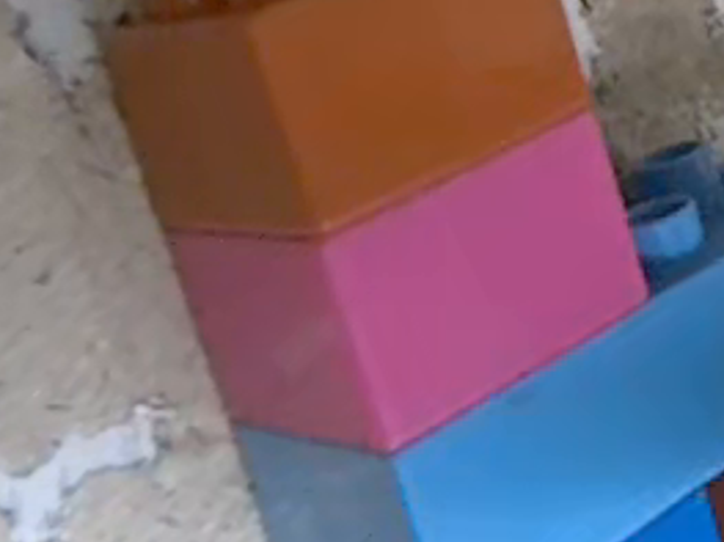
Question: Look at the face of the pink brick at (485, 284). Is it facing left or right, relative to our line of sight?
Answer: Right.

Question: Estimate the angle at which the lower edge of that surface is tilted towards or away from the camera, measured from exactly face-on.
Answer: 4 degrees away.

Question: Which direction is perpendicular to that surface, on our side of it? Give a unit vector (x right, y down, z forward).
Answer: [0.48, 0.05, -0.87]

